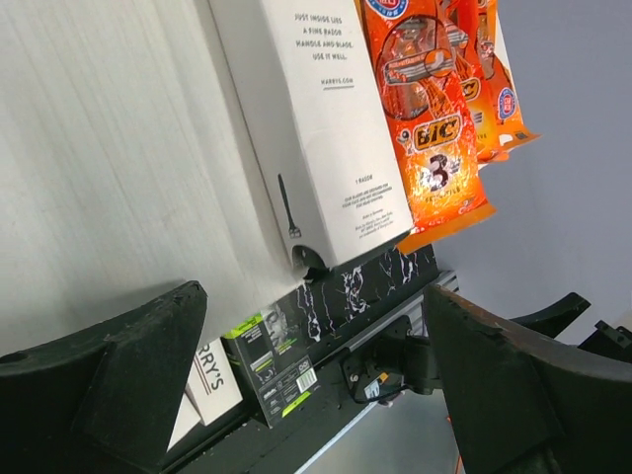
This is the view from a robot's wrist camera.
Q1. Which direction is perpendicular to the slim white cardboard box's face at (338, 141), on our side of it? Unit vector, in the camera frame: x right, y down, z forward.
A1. (0.59, -0.06, -0.80)

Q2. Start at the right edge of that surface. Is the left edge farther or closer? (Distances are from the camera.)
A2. Closer

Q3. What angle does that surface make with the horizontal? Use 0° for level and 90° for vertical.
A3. 3°

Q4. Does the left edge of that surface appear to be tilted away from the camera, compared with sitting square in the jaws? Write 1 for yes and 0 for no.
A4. 0

